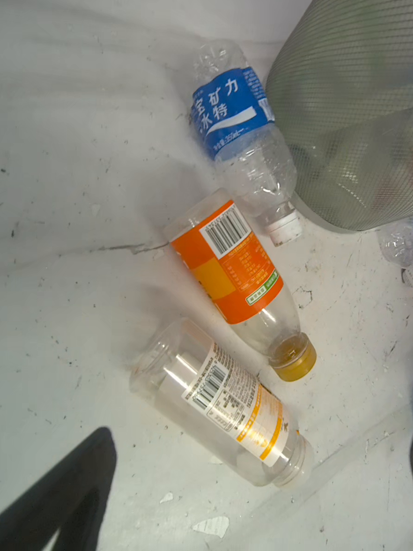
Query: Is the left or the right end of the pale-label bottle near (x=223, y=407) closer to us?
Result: The left end
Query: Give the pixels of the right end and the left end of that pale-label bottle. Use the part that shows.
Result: (x=303, y=479) and (x=149, y=340)
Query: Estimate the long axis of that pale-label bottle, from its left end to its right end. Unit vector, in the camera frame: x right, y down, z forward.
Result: (0.71, 0.69, 0.11)
